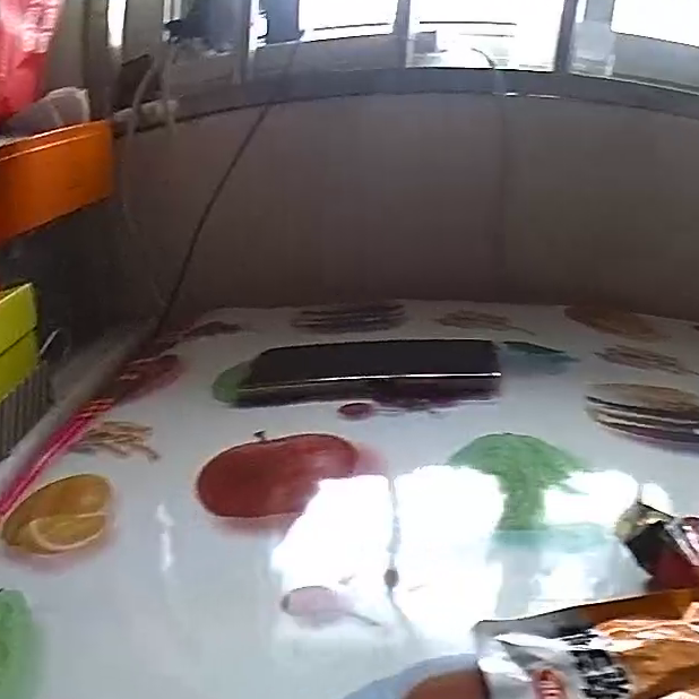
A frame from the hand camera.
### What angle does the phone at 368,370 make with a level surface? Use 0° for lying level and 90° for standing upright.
0 deg

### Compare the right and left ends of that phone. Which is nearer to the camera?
The right end

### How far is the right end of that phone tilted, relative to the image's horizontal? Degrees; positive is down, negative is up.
-2

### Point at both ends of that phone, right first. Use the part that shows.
500,370 and 237,378

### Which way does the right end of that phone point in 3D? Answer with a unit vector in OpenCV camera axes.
(0.99, -0.01, -0.16)

